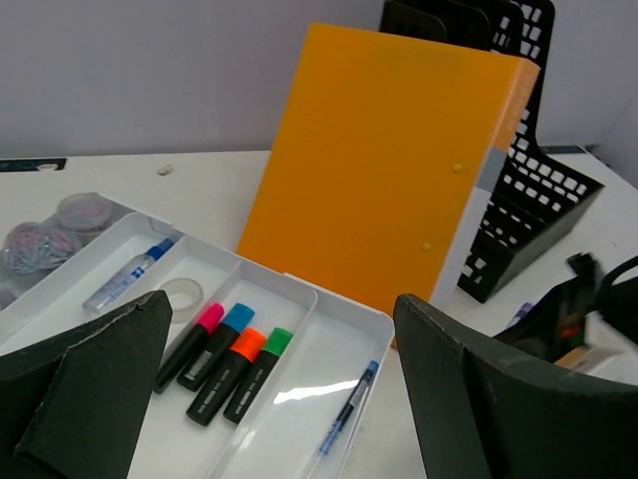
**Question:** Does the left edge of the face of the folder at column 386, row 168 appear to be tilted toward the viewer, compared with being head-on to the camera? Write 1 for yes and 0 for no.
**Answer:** 0

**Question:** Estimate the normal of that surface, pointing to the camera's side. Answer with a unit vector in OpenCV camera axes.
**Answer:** x=-0.32, y=0.02, z=-0.95

